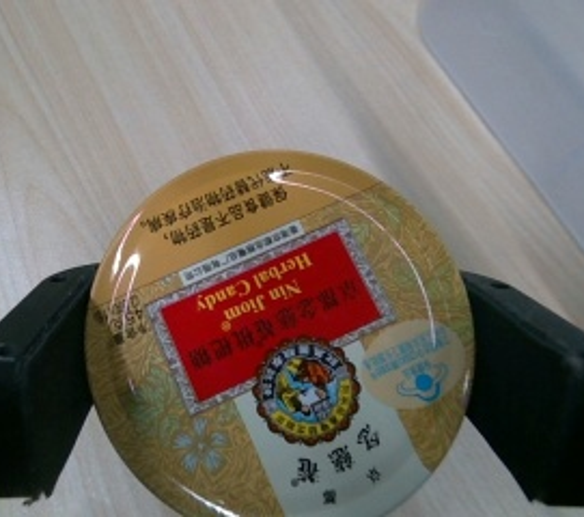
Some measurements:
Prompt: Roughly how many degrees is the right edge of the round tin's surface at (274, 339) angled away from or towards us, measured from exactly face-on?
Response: away by 6 degrees

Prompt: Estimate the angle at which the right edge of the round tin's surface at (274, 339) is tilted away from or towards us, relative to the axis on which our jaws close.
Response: 0 degrees

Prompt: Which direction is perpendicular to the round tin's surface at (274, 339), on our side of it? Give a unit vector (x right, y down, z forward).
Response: (0.14, -0.19, -0.97)

